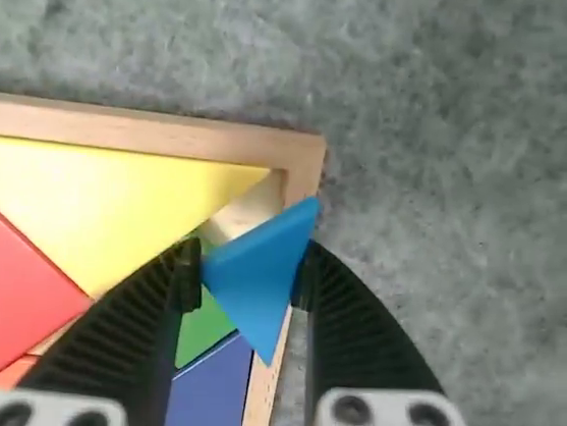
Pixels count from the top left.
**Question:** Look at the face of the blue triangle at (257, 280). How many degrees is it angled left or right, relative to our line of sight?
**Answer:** 7 degrees right

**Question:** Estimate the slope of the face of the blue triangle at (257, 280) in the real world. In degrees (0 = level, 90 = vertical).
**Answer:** 7 degrees

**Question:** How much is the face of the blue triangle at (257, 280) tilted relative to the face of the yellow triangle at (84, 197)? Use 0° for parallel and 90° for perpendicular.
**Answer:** 5 degrees

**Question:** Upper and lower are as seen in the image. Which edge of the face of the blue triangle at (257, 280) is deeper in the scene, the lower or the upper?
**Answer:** The lower edge

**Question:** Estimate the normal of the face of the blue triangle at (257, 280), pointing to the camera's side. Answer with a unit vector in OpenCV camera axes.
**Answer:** (0.17, 0.38, -0.91)

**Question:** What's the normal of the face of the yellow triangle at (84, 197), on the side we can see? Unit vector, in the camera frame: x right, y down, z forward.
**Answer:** (0.08, 0.37, -0.92)

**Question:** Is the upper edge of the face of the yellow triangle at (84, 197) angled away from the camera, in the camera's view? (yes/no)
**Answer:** No

